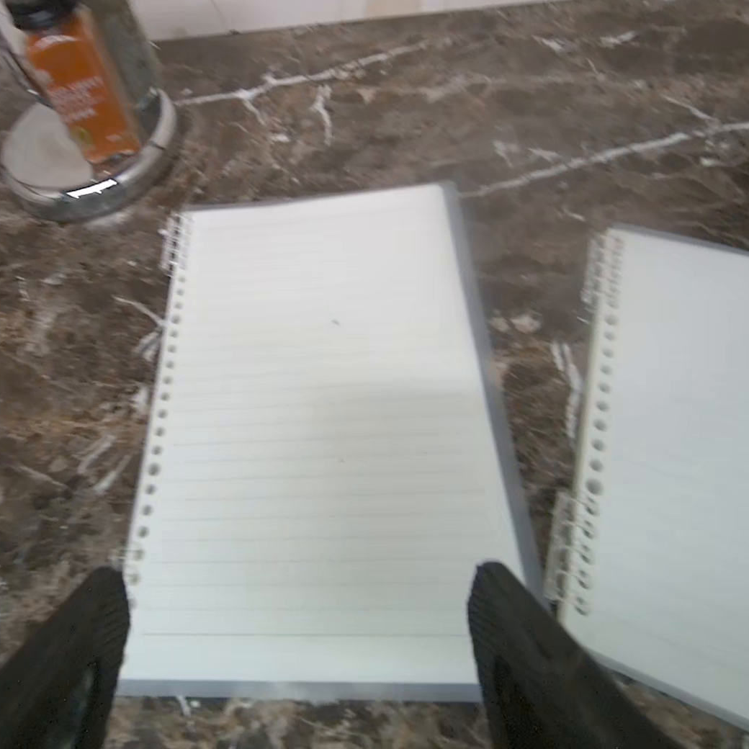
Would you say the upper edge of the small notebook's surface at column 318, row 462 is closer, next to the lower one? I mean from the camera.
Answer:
no
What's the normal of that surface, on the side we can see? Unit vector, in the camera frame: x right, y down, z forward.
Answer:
[0.01, -0.44, -0.90]
